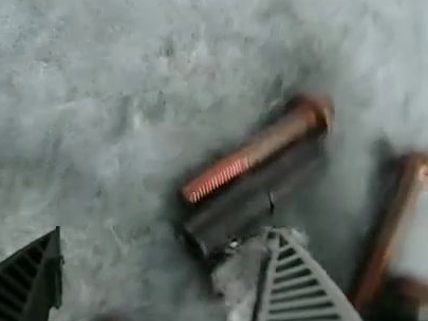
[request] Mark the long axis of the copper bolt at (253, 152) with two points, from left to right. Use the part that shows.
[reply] (183, 197) and (331, 102)
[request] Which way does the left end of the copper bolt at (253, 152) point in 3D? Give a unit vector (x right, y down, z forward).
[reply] x=-0.75, y=0.49, z=-0.44
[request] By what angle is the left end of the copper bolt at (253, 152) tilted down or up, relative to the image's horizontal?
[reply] Down by 32 degrees.
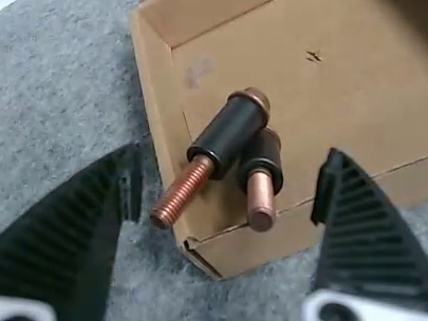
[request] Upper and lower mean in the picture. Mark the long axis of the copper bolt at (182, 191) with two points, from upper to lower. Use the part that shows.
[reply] (209, 158) and (154, 224)
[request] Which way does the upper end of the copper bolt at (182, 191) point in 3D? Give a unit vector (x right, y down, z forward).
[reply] x=0.53, y=-0.63, z=0.57
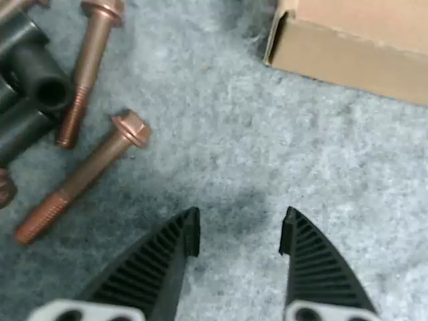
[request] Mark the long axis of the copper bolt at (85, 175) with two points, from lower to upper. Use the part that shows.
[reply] (19, 242) and (141, 119)
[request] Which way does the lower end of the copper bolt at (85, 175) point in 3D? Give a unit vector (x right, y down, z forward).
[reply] x=-0.69, y=0.72, z=-0.05
